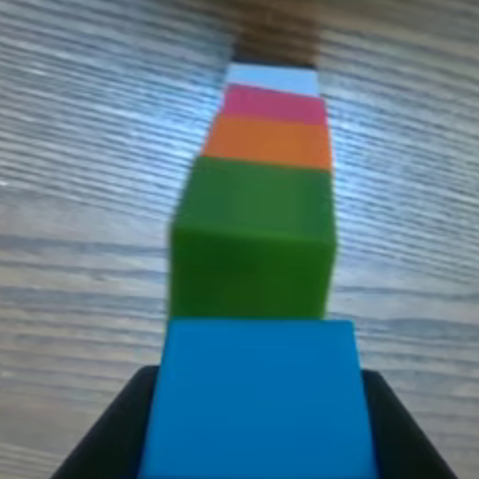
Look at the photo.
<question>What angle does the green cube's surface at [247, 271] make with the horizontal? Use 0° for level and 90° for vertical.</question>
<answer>3 degrees</answer>
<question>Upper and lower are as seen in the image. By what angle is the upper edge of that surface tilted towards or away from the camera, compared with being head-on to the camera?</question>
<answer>Towards by 30 degrees</answer>
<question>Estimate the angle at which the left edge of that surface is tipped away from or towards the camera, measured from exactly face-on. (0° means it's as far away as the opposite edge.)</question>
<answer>Away by 3 degrees</answer>
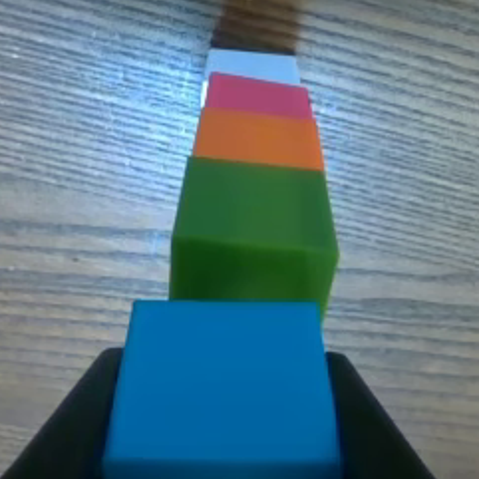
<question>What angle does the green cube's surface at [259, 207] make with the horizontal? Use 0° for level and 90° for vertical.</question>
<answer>88 degrees</answer>
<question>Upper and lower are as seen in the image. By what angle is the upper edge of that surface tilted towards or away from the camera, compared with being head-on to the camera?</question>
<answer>Away by 57 degrees</answer>
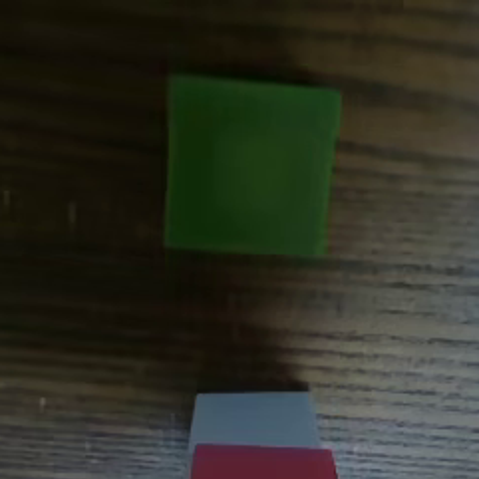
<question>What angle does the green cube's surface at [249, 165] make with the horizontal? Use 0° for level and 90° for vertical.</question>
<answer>1 degree</answer>
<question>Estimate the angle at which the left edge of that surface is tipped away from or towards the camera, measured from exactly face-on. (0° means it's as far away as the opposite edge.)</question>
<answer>Towards by 2 degrees</answer>
